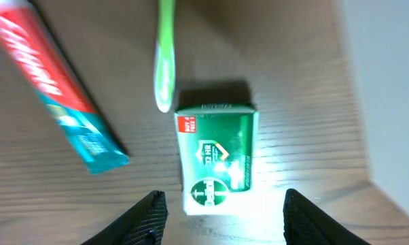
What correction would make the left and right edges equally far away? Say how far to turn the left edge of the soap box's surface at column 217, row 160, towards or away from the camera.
0°.
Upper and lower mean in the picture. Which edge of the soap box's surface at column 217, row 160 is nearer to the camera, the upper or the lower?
Upper.
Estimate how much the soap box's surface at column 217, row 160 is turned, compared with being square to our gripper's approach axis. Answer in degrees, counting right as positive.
0
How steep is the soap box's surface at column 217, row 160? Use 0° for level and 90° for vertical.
4°.
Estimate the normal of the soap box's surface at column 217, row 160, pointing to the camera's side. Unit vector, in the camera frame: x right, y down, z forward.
x=-0.06, y=0.31, z=-0.95
